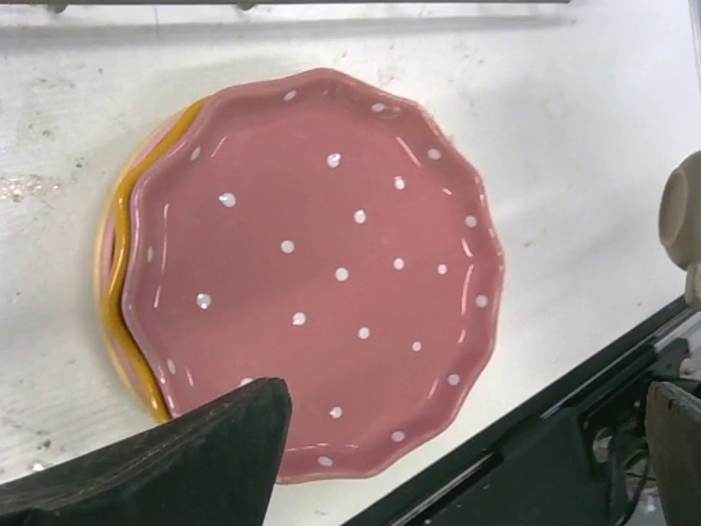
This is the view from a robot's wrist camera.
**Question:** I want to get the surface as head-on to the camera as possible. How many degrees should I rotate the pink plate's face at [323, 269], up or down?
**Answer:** 0°

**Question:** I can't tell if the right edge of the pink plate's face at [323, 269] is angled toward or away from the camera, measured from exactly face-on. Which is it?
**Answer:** away from the camera

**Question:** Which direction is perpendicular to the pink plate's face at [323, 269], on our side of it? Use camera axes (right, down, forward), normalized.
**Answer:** (0.47, -0.01, -0.88)

